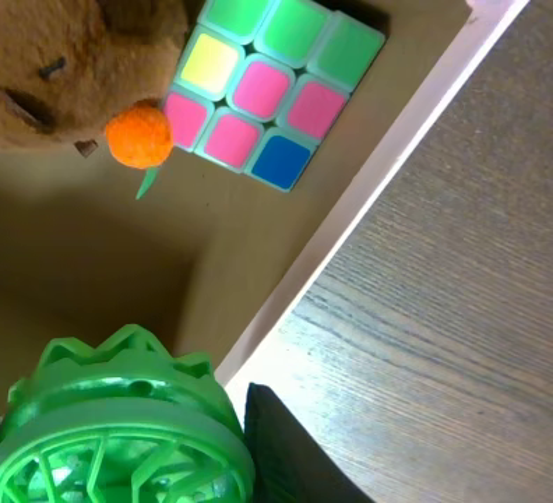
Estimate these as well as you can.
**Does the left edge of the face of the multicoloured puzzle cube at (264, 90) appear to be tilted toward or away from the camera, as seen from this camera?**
Toward.

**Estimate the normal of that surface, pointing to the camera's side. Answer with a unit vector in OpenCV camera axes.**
x=0.25, y=0.41, z=-0.88

